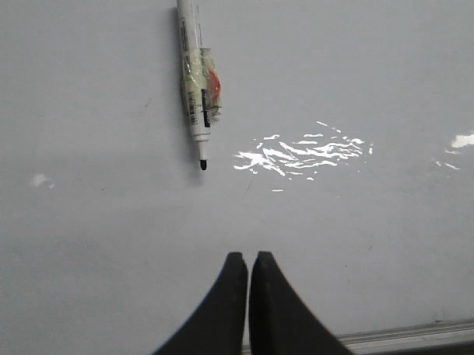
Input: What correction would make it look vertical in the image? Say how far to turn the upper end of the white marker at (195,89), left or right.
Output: Turn it right by 7 deg
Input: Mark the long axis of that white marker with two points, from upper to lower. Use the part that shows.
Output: (185,0) and (204,169)
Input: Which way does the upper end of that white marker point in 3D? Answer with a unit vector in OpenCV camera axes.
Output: [-0.11, -0.99, -0.03]
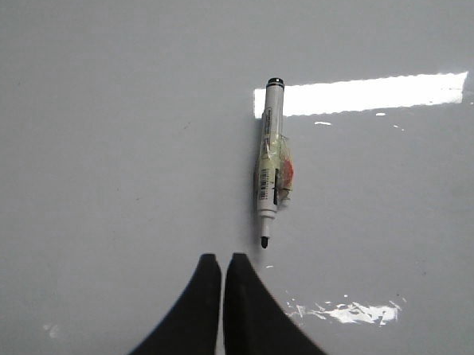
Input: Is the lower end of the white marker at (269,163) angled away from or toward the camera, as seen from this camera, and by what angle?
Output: Toward the camera by 22 deg
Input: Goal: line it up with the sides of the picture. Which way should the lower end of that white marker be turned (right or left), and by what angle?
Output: Turn it right by 4 deg
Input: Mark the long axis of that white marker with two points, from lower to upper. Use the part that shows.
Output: (264,248) and (275,78)
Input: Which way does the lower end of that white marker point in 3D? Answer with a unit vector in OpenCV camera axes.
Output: [-0.09, 0.94, -0.32]
